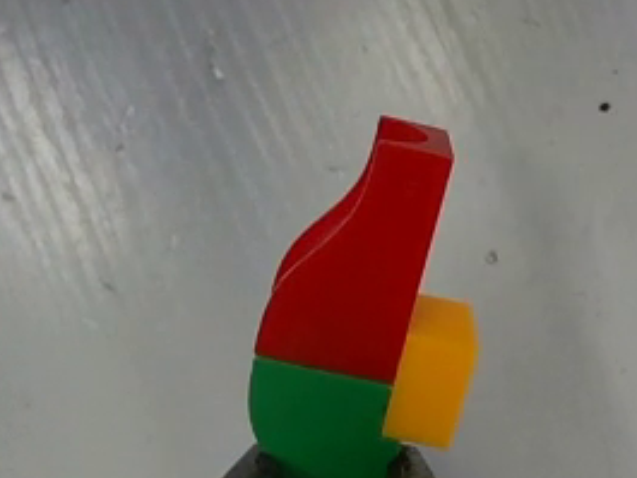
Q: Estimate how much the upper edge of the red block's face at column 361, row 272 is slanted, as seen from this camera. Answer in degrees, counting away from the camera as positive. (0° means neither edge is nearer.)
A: 0
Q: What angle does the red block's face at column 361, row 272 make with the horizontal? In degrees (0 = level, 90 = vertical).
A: 5 deg
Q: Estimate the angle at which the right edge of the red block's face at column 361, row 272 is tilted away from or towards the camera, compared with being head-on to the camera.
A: 4 deg away
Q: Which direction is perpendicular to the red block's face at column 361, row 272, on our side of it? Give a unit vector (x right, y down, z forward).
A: [0.02, -0.04, -1.00]
